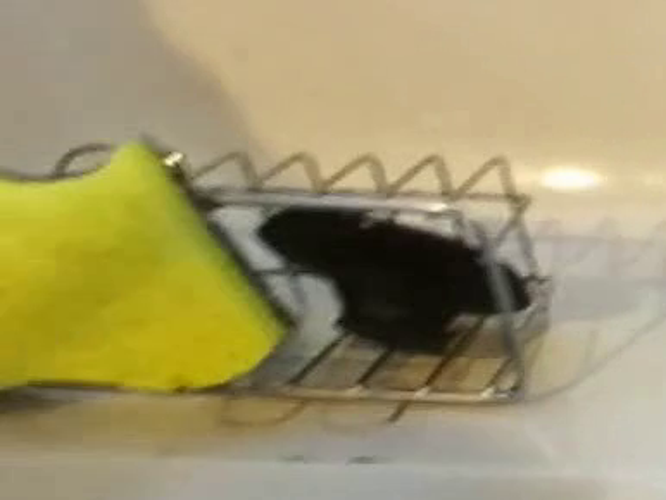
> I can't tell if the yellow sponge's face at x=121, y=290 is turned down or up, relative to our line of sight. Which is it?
Down
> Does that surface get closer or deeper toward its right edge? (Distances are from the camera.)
Closer
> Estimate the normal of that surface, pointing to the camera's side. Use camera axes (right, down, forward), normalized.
x=-0.34, y=0.42, z=-0.84
